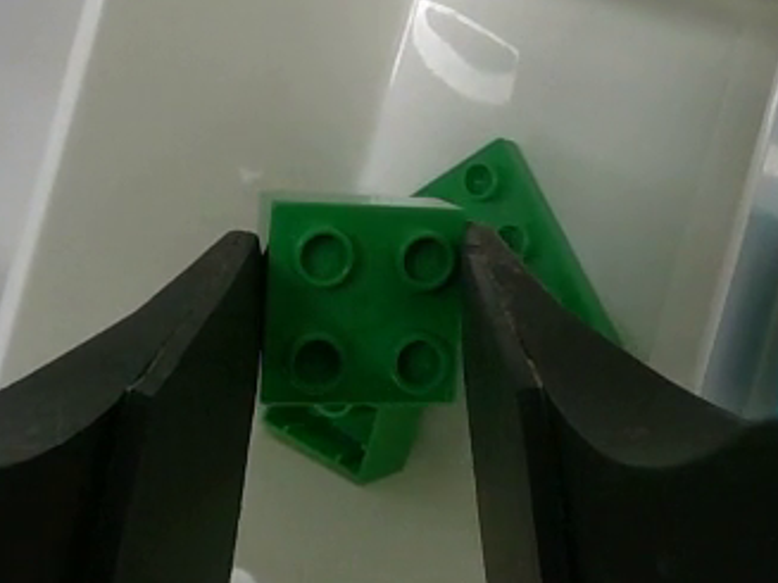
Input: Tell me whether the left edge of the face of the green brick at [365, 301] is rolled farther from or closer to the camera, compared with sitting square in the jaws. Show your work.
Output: Normal (right, down, forward): x=0.13, y=0.18, z=-0.97
Line between the fingertips: x=1.00, y=-0.01, z=-0.02
Result: closer to the camera
